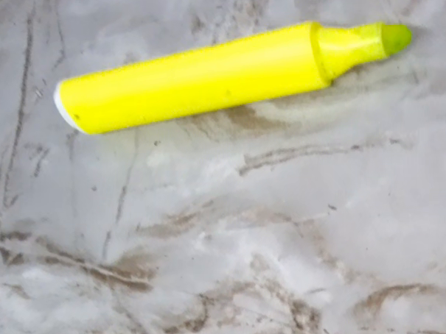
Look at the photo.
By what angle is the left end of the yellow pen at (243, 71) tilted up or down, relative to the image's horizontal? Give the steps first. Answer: Ends: left (60, 113); right (410, 33)
Result: Down by 13°
